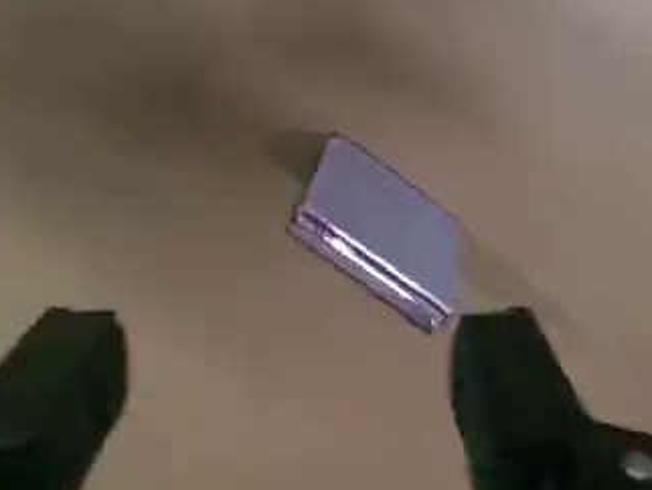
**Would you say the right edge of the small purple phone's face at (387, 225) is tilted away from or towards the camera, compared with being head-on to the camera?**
away

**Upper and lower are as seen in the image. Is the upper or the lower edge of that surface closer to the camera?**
lower

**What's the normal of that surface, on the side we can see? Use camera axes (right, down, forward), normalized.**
x=0.53, y=-0.71, z=-0.46

